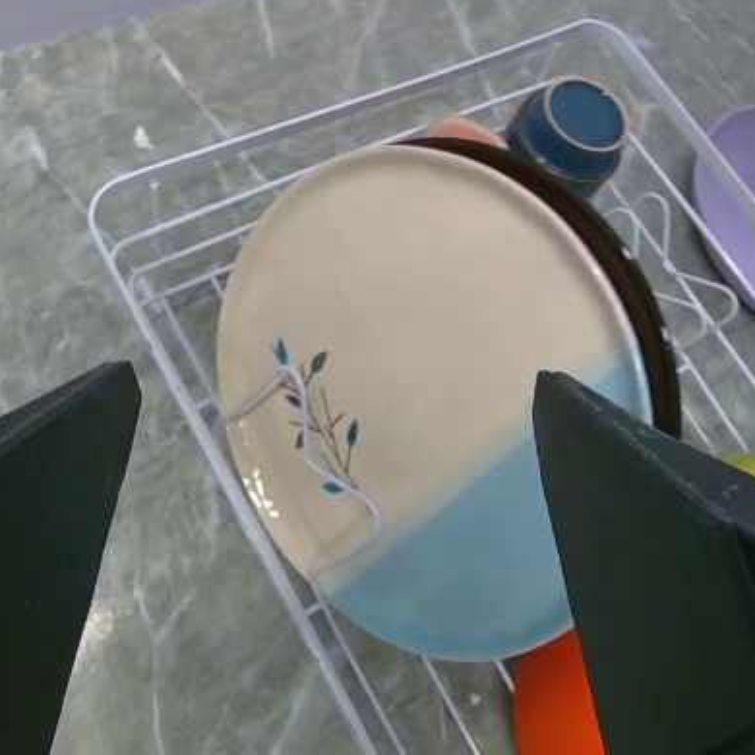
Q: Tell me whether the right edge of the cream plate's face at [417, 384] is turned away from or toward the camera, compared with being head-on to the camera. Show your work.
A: Normal (right, down, forward): (-0.60, 0.19, -0.78)
Result: toward
